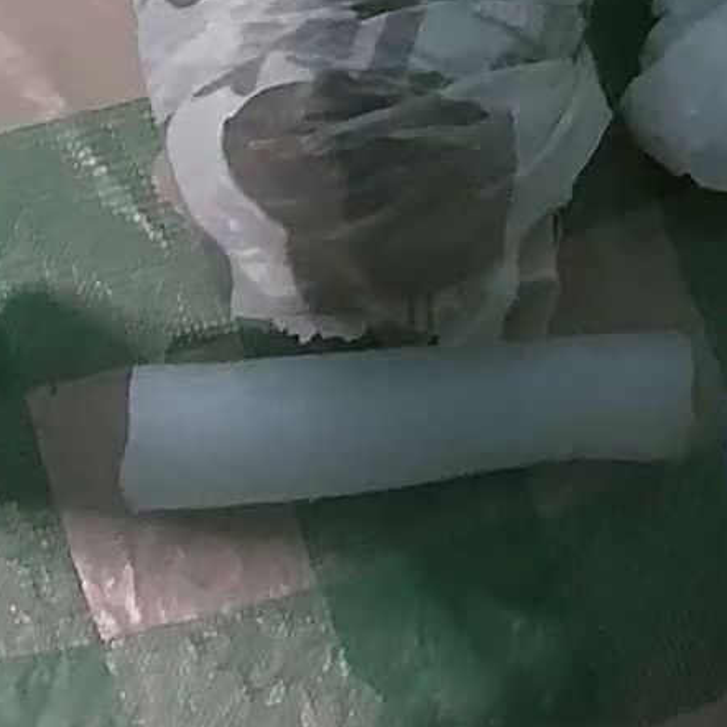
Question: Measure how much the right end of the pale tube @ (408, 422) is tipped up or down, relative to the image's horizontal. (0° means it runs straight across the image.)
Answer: Up by 7 degrees

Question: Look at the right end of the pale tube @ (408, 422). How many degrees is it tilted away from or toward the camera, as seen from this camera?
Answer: Away from the camera by 7 degrees

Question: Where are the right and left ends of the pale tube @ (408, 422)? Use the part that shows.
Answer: (695, 378) and (118, 446)

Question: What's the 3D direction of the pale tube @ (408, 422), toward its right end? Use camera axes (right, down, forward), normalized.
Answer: x=0.99, y=-0.10, z=0.08

